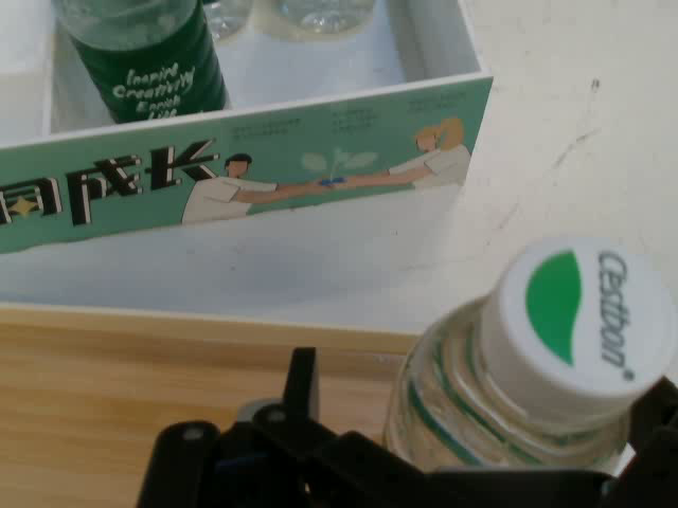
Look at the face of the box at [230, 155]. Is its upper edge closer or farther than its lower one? Closer.
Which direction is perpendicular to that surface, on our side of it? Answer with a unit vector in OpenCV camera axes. [0.16, 0.87, -0.47]
